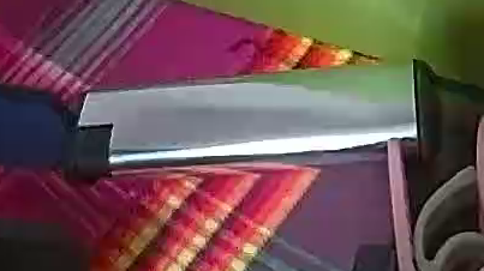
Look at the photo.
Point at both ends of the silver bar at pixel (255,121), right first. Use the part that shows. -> (432,106) and (79,135)
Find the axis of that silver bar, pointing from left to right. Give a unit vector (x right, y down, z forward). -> x=0.96, y=-0.08, z=-0.26
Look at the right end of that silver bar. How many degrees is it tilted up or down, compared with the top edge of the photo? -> 5 deg up
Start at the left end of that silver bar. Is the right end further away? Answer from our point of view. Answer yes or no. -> No
